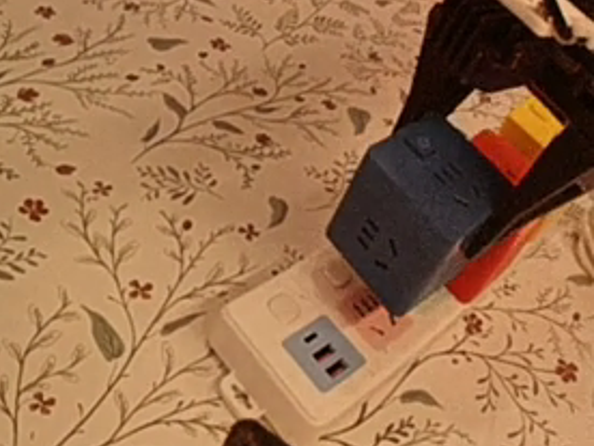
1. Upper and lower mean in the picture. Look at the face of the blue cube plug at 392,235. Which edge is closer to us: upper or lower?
Upper.
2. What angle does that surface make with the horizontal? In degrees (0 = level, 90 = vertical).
88°.
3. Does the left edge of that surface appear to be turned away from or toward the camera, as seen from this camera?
Away.
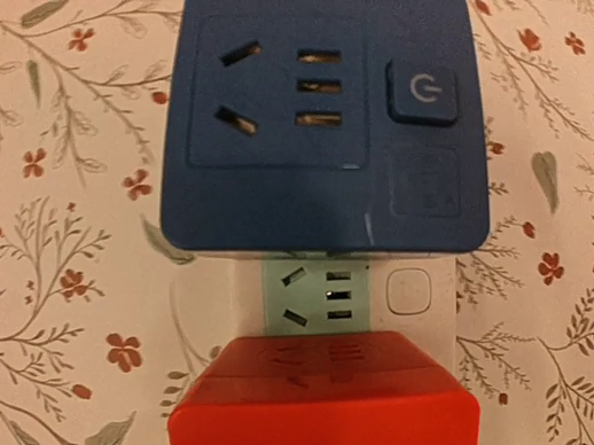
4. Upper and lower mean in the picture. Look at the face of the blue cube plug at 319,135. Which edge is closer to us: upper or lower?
Lower.
